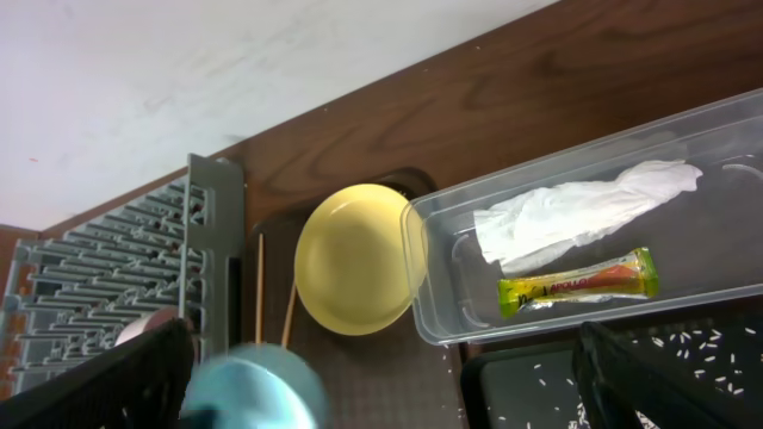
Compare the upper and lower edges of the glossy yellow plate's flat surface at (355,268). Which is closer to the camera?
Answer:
lower
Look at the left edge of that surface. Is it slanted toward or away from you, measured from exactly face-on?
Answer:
away
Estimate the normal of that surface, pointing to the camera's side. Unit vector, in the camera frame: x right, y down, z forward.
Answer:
[-0.45, -0.27, -0.85]
